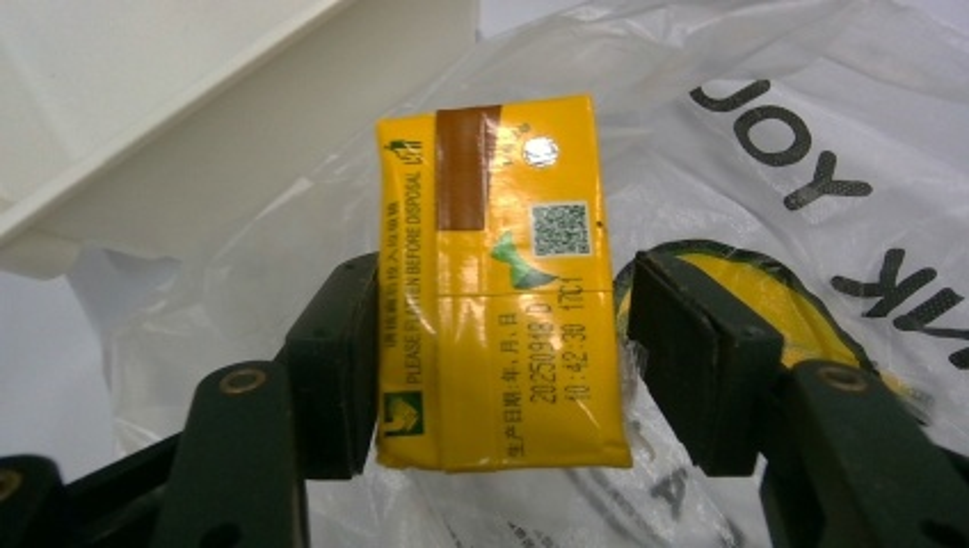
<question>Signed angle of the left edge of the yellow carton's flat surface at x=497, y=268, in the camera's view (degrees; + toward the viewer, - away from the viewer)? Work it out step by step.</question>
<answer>Normal (right, down, forward): (-0.09, -0.26, -0.96)
Result: -4</answer>
